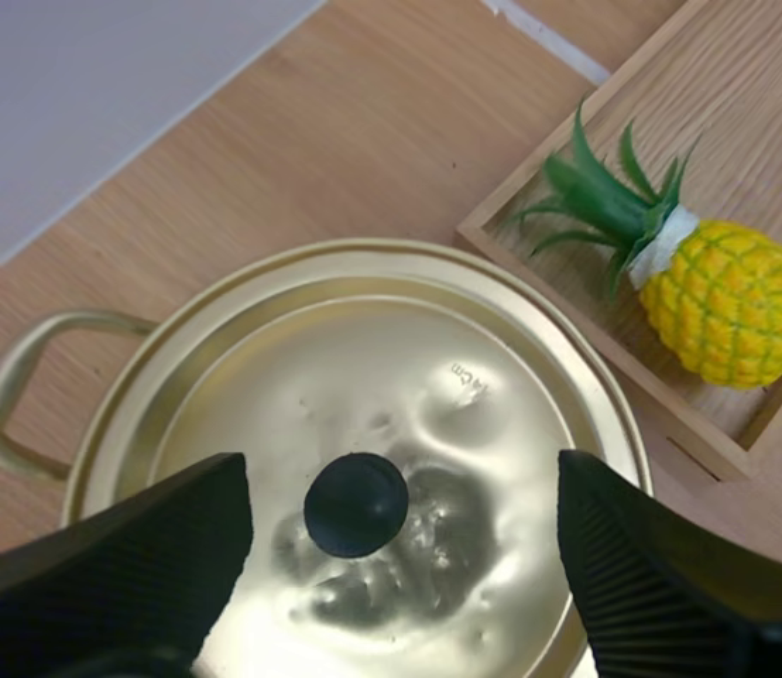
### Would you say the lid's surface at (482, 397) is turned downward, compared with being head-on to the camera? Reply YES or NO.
NO

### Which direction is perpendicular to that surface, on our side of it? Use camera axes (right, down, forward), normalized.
[-0.06, -0.30, -0.95]

